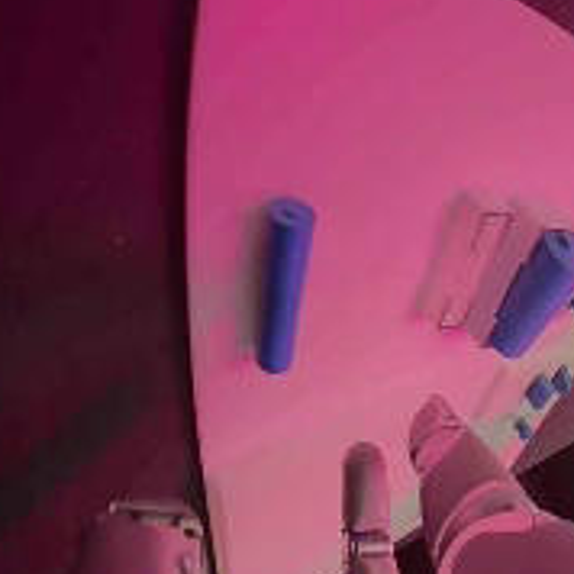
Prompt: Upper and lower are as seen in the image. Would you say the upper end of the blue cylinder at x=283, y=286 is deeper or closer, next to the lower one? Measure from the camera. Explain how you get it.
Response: Ends: upper x=296, y=199; lower x=273, y=372
Axis, lower to upper (right, down, forward): x=0.13, y=-0.82, z=-0.56
Result: closer

